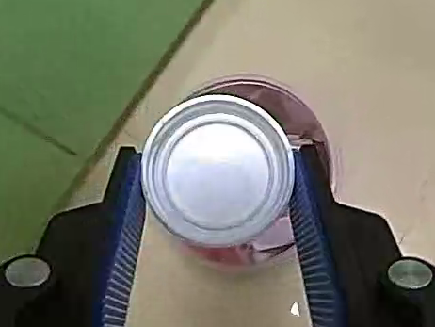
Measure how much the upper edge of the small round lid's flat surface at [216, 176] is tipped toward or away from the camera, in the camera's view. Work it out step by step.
Normal (right, down, forward): [-0.18, 0.05, -0.98]
Result: 4 deg toward

